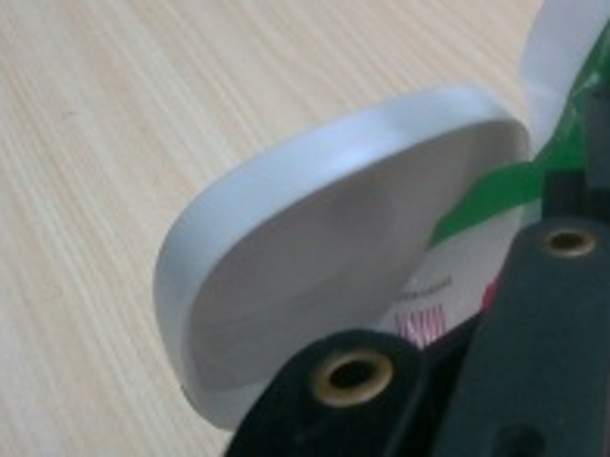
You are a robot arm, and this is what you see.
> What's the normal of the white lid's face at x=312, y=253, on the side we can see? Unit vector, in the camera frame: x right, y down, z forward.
(0.51, 0.73, -0.45)
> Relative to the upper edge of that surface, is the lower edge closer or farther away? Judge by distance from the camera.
farther away
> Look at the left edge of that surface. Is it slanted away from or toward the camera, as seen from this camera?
toward
